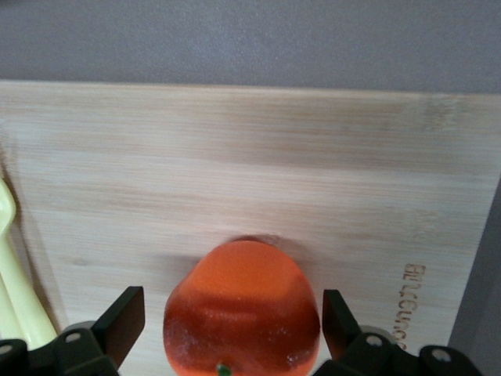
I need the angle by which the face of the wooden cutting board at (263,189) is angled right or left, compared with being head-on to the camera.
7° left
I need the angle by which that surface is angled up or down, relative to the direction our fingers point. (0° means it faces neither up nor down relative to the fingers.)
14° down
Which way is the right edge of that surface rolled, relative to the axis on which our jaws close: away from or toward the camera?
toward
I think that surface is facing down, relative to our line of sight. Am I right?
yes
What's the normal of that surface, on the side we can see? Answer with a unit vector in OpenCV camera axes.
x=-0.16, y=0.31, z=-0.94
